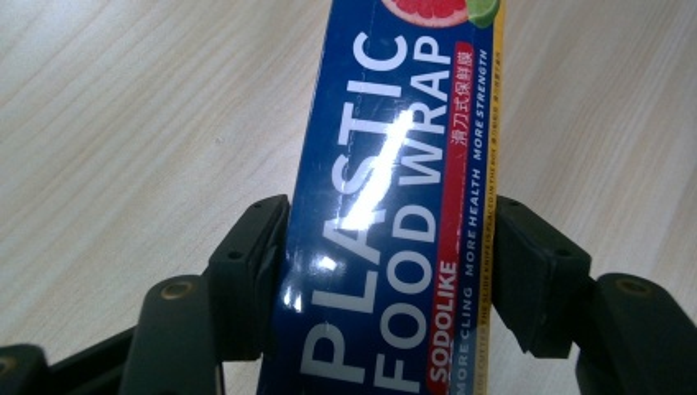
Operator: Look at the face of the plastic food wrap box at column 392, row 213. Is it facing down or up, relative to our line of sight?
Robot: Up
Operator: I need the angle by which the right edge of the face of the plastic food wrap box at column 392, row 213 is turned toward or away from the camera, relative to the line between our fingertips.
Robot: Toward the camera by 2 degrees
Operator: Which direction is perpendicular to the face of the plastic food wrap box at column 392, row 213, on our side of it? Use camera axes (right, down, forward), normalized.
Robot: [-0.03, -0.24, -0.97]
